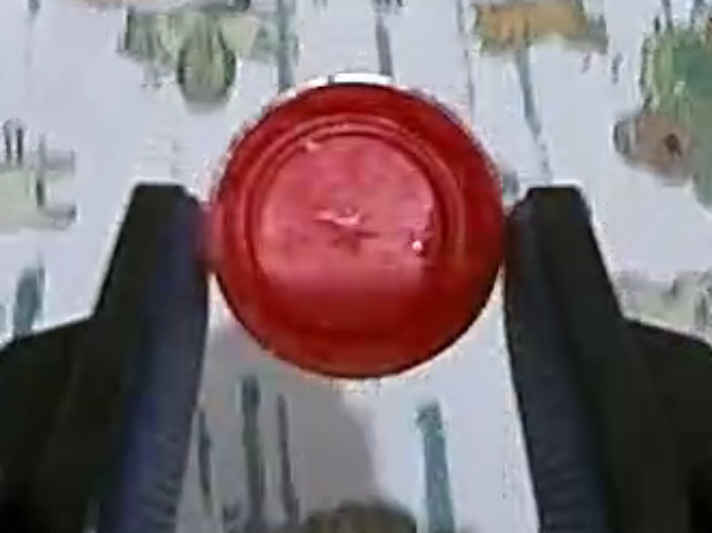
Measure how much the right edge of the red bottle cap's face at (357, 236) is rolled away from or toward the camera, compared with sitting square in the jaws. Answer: 0°
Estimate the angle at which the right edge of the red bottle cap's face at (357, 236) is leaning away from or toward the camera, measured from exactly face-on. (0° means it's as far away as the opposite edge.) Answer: Away by 1°
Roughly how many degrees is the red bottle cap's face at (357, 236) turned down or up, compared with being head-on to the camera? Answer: 0°
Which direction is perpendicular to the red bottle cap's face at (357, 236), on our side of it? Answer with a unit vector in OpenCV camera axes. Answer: [0.02, 0.02, -1.00]
